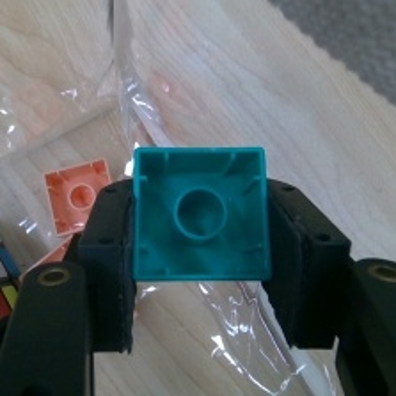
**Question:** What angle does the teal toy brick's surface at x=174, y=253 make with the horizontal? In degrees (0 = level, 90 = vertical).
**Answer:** 6°.

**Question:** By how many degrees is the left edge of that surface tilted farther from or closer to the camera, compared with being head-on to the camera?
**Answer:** 0°.

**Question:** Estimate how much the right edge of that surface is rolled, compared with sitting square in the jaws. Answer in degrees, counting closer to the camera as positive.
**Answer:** 2

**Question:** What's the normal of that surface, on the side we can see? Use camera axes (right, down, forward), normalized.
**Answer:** x=0.06, y=-0.24, z=-0.97

